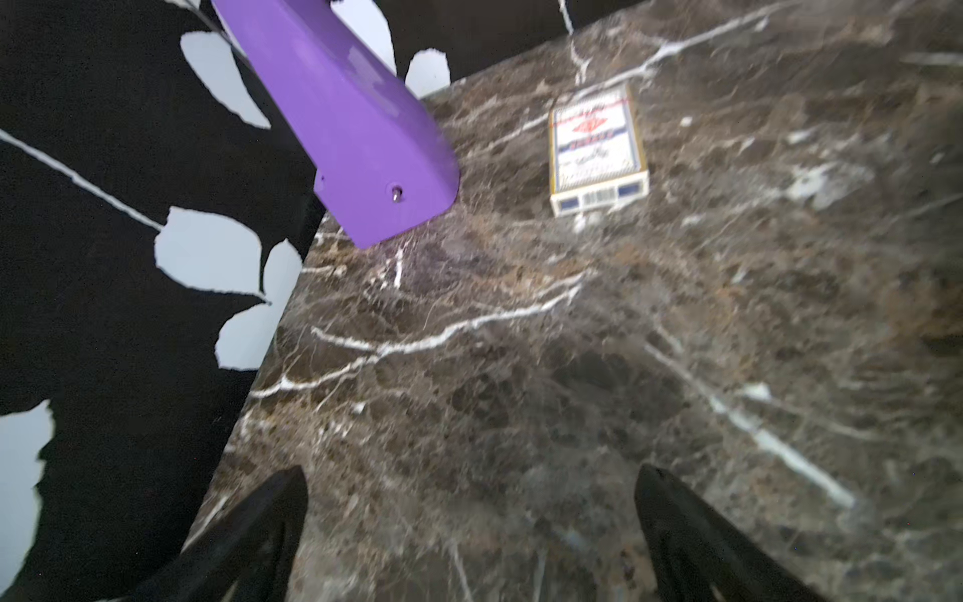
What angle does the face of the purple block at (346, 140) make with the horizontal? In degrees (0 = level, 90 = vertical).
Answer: 90°
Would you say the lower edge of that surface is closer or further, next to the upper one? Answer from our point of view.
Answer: further
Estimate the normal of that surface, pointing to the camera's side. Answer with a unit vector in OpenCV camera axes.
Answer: [0.15, 0.80, -0.58]
